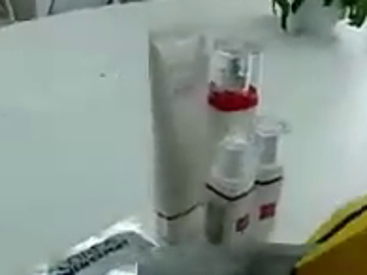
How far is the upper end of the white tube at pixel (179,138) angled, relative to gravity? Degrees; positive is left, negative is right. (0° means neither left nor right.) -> 2
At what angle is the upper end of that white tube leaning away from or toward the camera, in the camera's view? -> 29° toward the camera
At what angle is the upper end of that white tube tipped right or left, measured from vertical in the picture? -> 0°
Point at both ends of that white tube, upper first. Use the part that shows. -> (180,34) and (180,242)
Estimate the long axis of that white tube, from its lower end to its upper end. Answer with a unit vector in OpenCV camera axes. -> x=0.00, y=-0.89, z=-0.46
